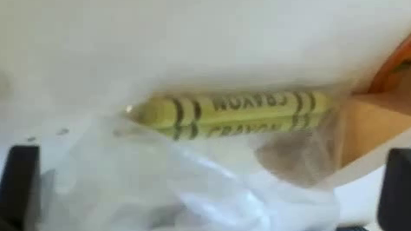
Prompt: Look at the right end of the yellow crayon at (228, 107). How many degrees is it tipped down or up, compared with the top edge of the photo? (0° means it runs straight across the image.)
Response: Up by 4°

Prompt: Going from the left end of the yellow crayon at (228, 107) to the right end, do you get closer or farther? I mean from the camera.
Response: Farther

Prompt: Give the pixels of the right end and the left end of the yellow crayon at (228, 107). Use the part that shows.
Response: (331, 100) and (132, 114)

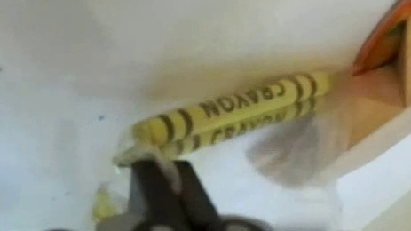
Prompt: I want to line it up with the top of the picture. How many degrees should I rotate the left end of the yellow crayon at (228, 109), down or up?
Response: Turn it up by 17°

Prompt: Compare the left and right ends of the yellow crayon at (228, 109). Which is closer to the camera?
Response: Left

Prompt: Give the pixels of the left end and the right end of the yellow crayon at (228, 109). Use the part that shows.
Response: (133, 137) and (331, 78)

